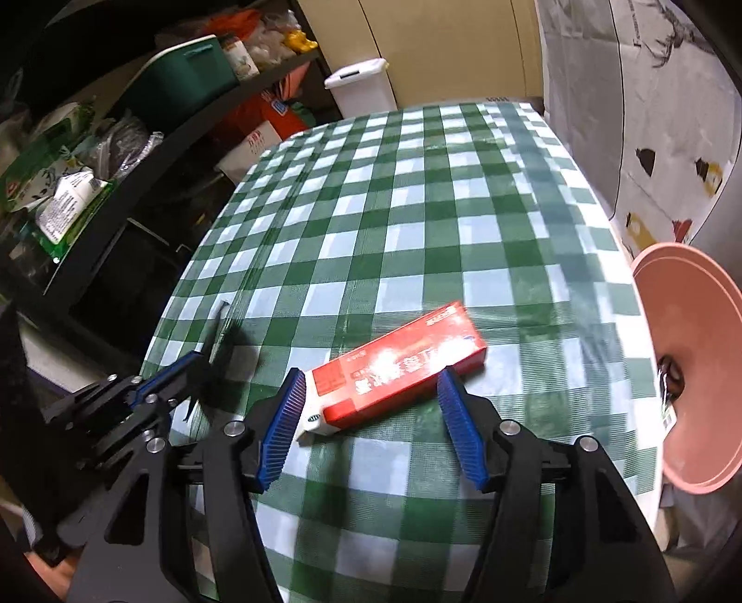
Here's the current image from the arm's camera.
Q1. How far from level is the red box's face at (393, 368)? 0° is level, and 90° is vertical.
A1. 2°.

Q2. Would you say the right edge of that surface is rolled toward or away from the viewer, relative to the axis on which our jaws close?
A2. Toward.

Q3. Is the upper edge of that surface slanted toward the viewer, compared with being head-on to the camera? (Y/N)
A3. N

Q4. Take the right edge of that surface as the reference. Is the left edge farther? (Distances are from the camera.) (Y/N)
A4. Y

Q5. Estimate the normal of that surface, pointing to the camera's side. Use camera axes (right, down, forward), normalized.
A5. [-0.30, -0.52, -0.80]

